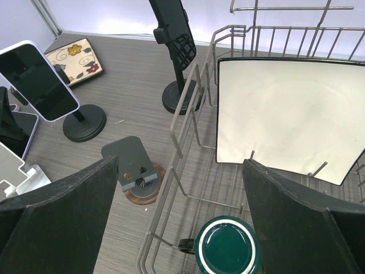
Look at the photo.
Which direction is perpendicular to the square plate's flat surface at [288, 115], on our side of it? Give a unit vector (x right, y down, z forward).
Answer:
x=-0.27, y=0.74, z=-0.62
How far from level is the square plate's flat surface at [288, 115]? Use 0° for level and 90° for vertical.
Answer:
81 degrees.
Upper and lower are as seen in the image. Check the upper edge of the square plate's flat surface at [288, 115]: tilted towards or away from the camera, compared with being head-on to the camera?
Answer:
Towards the camera.
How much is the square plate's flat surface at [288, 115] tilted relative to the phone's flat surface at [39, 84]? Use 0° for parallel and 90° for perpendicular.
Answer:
46 degrees.
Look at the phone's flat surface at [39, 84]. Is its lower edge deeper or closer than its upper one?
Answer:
Deeper.
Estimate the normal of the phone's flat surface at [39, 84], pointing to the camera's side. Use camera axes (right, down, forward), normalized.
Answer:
x=0.49, y=0.60, z=-0.64
